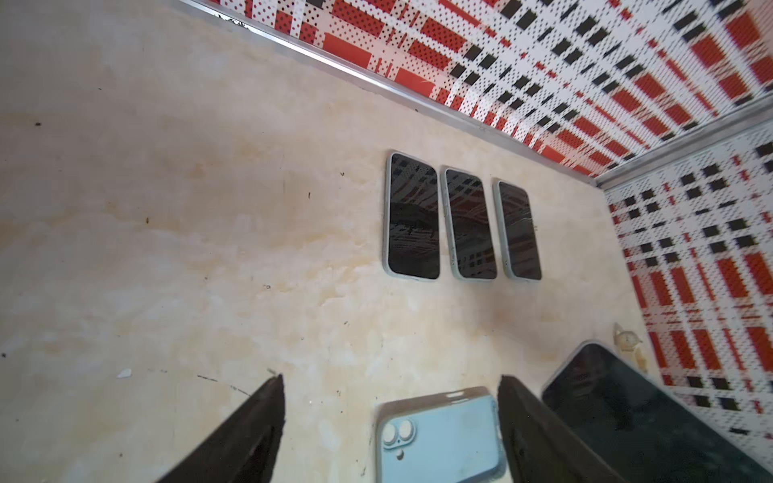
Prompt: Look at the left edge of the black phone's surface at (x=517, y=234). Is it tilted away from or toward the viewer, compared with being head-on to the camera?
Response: toward

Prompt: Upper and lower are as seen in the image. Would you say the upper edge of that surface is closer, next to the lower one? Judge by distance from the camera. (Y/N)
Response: N

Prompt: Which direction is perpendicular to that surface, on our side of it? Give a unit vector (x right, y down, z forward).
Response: (0.45, -0.29, -0.85)

